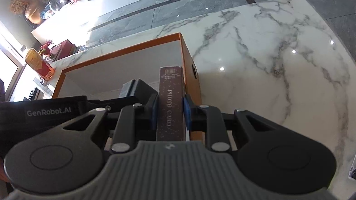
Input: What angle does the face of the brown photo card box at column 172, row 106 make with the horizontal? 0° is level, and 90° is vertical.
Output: 10 deg
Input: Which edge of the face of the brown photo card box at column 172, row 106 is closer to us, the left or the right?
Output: Right
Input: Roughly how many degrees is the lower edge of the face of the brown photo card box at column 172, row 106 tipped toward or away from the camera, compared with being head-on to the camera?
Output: 26 deg toward
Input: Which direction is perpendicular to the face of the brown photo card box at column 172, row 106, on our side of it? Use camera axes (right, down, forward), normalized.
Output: (-0.14, -0.46, -0.88)
